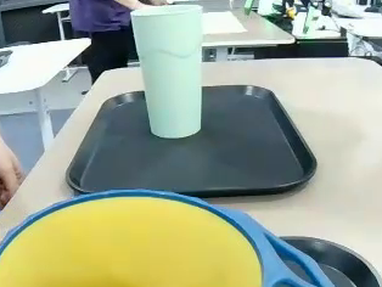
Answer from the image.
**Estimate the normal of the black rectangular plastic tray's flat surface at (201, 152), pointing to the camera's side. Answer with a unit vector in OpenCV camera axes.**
[-0.04, -0.92, -0.39]

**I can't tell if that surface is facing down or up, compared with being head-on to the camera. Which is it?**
Up

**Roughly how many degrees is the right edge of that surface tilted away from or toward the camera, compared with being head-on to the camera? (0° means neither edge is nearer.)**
Toward by 5 deg

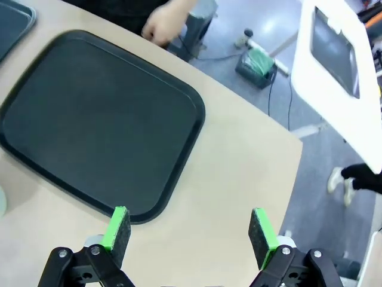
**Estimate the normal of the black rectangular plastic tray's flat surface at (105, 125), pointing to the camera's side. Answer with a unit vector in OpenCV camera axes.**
[0.32, -0.20, -0.93]

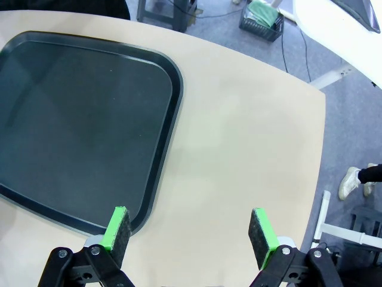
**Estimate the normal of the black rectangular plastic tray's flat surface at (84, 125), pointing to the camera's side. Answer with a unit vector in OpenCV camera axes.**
[0.15, -0.12, -0.98]

